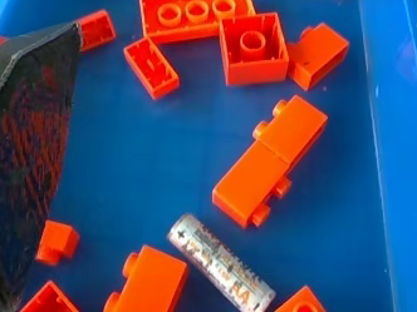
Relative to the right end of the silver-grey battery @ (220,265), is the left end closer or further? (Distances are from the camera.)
Further.
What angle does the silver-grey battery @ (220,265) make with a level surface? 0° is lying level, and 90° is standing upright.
2 deg.
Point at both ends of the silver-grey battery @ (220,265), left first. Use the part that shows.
(175,225) and (268,306)
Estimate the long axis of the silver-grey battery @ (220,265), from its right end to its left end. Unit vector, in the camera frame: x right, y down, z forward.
x=-0.77, y=-0.57, z=0.28
